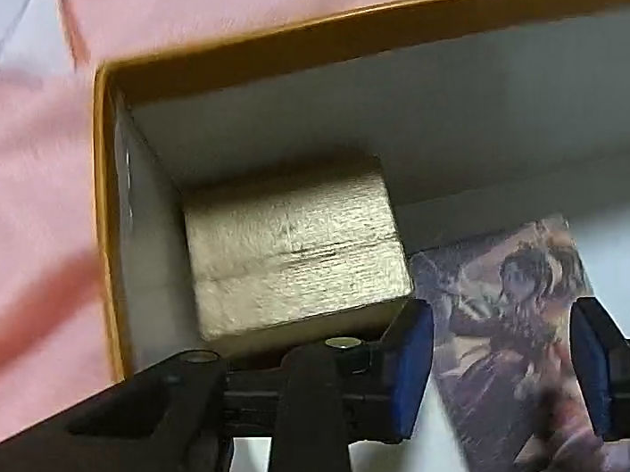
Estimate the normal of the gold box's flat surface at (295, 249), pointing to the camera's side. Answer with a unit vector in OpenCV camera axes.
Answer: (-0.06, -0.32, -0.95)
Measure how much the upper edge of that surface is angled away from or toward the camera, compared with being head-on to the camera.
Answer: away by 17 degrees
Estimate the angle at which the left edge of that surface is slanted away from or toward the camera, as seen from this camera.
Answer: away by 5 degrees
